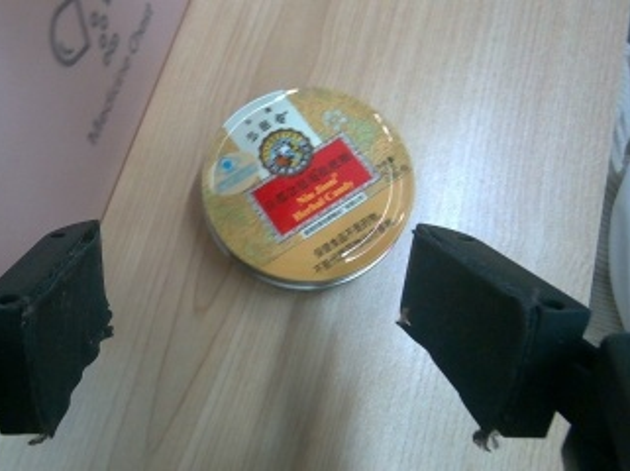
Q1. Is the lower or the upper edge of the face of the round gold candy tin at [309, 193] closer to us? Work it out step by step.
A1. Normal (right, down, forward): [0.11, -0.28, -0.95]
Result: The lower edge

